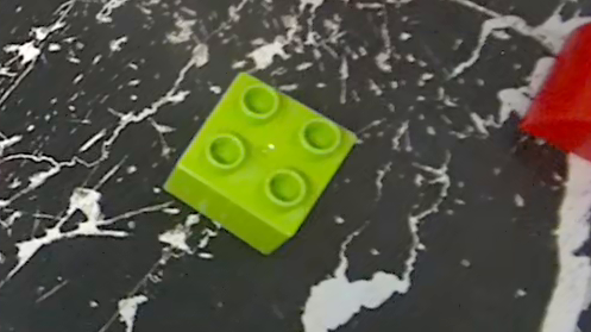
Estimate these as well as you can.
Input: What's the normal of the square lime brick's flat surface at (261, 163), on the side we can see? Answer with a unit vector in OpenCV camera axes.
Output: [0.28, -0.28, -0.92]
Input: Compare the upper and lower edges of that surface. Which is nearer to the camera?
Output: lower
